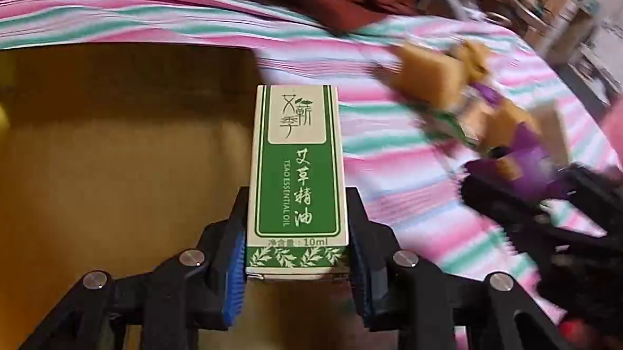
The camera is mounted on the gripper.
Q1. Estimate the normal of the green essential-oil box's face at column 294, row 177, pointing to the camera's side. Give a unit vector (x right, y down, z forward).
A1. x=0.04, y=-0.39, z=-0.92

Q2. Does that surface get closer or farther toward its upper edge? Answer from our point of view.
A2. farther

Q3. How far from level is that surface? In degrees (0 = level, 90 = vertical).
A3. 19 degrees

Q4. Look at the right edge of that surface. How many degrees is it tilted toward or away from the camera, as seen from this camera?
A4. 0 degrees

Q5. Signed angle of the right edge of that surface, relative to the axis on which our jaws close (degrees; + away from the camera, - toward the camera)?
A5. -1

